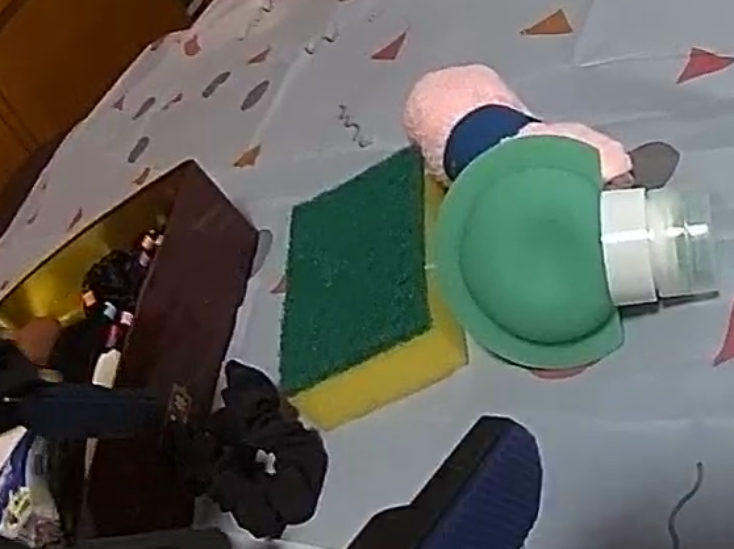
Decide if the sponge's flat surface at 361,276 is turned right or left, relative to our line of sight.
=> left
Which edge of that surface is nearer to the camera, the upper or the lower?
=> lower
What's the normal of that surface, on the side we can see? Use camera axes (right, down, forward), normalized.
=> [-0.56, -0.59, -0.58]
